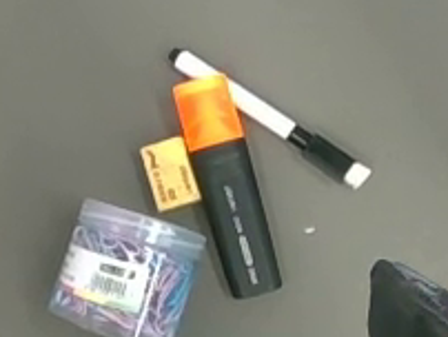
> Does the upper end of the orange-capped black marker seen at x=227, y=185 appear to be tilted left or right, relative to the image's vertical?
Left
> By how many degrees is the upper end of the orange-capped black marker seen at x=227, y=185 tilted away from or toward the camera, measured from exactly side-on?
Away from the camera by 1 degree
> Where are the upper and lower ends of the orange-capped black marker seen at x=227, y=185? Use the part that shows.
x=196, y=78 and x=258, y=294
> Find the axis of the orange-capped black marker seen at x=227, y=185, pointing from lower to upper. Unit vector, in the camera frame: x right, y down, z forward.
[-0.27, -0.96, 0.04]
